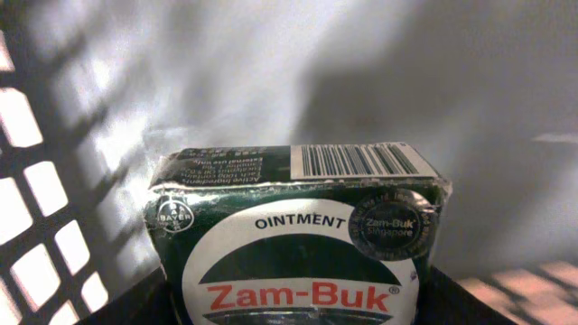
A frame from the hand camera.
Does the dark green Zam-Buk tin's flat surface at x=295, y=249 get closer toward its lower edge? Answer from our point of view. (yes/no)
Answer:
No.
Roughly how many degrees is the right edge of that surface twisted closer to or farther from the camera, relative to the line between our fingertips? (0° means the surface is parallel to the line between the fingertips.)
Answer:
1 degree closer.
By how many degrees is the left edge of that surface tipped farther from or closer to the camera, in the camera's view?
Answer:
0 degrees.
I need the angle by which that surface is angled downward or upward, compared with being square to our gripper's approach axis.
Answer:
7 degrees up.
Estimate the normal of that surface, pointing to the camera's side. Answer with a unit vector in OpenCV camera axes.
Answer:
(-0.03, 0.33, -0.94)
